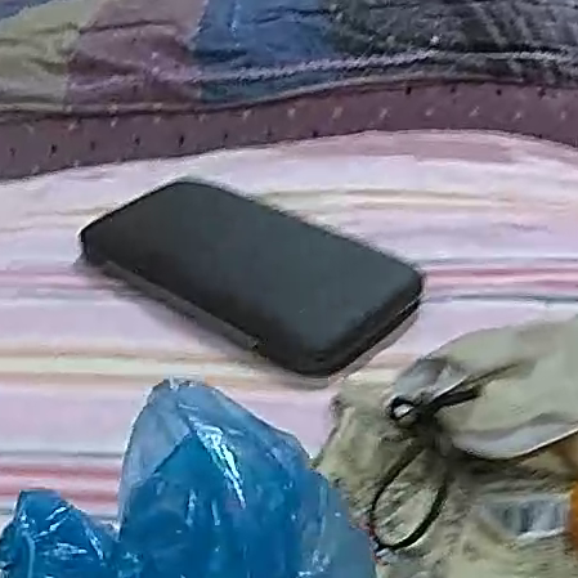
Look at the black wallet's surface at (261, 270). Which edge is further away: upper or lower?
Upper.
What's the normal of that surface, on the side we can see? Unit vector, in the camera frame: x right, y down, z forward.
(-0.03, -0.80, -0.60)
